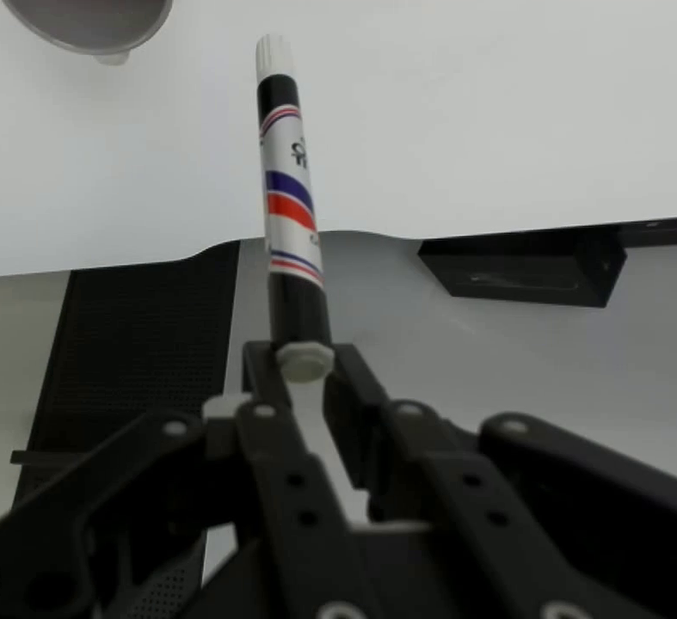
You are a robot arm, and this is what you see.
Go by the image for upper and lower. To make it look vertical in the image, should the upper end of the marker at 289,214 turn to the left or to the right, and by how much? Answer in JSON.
{"turn": "right", "degrees": 6}
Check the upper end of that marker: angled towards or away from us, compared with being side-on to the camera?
away
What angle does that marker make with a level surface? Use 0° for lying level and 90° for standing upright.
80°
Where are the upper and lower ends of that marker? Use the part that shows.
270,34 and 306,381
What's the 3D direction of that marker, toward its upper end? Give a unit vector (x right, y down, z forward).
x=-0.12, y=-0.83, z=0.55
